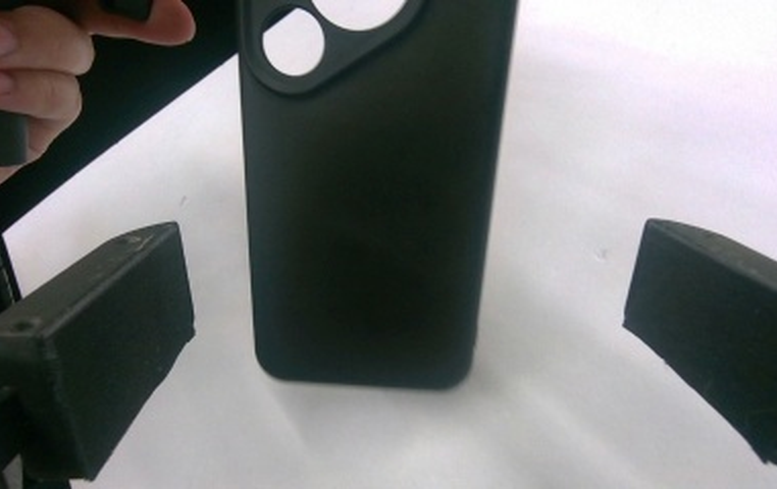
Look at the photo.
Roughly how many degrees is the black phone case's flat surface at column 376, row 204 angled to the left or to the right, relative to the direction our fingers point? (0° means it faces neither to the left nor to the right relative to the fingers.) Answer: 4 deg left.
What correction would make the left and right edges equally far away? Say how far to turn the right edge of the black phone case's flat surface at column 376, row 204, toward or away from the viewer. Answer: Turn it 4 deg away from the viewer.
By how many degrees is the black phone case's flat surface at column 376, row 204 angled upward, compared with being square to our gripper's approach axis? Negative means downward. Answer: -5
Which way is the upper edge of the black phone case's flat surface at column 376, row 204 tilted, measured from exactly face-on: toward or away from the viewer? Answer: Toward.
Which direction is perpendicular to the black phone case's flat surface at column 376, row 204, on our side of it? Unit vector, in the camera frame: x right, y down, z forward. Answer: x=-0.05, y=0.39, z=-0.92
